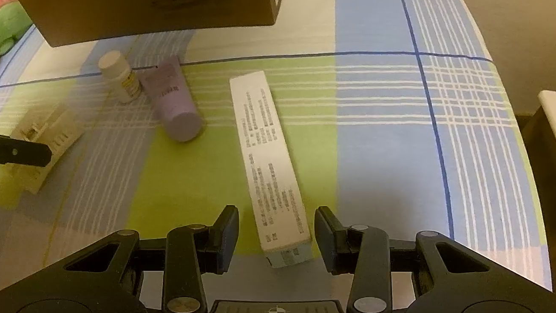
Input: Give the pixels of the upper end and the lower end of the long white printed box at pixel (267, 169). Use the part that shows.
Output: (245, 74) and (291, 264)
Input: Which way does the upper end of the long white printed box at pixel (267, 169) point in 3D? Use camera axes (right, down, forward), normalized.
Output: [-0.22, -0.83, 0.52]
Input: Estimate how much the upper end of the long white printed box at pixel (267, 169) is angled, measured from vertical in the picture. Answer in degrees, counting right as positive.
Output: -14
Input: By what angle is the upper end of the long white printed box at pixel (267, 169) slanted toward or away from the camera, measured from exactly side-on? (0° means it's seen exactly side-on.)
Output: Away by 32 degrees.
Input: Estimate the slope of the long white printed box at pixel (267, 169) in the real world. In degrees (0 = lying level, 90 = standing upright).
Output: 1 degree.
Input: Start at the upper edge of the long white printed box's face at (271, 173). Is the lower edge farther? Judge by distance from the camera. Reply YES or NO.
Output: NO
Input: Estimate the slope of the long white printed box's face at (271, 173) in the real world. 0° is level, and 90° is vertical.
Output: 1 degree.
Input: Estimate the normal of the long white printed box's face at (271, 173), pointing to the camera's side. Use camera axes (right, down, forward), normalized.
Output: [-0.13, -0.50, -0.85]
